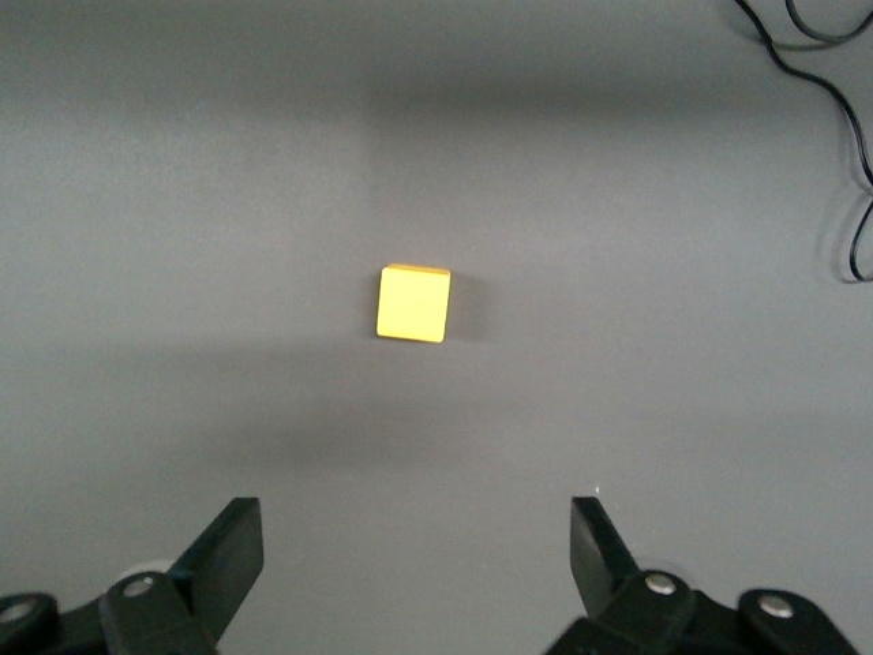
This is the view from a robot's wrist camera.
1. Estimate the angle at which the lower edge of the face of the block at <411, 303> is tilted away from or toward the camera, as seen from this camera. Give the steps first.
Normal (right, down, forward): (0.07, 0.18, -0.98)
Result: 8 deg away from the camera
